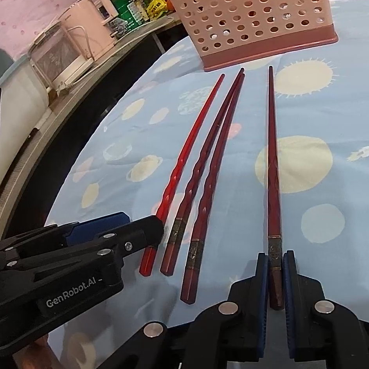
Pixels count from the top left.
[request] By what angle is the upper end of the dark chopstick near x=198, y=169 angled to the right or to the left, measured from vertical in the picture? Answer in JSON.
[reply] {"direction": "right", "degrees": 21}
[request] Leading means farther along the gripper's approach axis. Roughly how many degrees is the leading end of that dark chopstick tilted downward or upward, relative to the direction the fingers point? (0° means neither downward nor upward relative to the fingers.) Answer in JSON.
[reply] {"direction": "up", "degrees": 45}
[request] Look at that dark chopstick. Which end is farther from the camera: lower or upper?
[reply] upper
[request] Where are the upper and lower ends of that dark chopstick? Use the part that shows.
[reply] x=243, y=68 and x=165, y=275
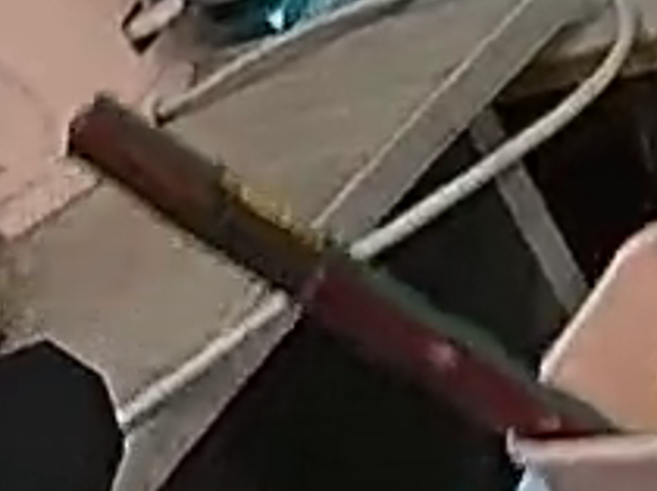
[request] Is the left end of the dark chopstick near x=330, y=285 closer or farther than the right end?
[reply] closer
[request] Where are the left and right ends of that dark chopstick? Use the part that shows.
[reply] x=74, y=115 and x=592, y=451
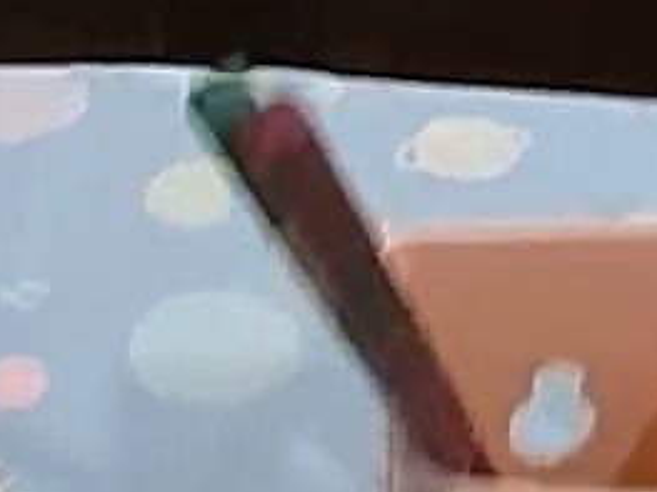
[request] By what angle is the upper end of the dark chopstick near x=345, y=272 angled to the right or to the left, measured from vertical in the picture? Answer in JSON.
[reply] {"direction": "left", "degrees": 31}
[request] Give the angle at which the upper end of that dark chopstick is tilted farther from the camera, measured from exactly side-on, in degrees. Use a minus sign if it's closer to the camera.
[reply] -52
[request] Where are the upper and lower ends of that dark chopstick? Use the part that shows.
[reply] x=224, y=66 and x=469, y=476
